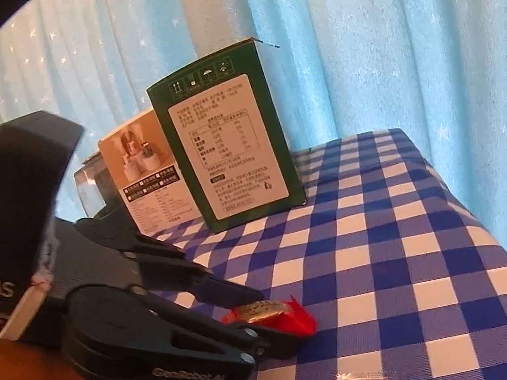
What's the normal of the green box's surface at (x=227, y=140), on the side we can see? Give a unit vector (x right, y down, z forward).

(-0.16, 0.37, -0.91)

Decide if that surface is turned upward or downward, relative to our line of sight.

downward

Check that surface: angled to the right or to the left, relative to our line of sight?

to the left

